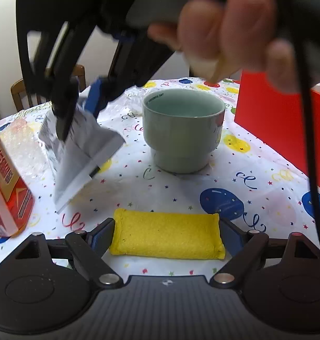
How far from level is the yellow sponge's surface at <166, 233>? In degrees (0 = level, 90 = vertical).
10 degrees
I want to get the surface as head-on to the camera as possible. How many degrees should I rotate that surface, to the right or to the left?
turn it 2 degrees right
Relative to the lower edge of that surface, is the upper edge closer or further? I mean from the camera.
further
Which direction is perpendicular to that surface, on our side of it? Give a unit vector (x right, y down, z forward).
(-0.06, -0.64, -0.77)
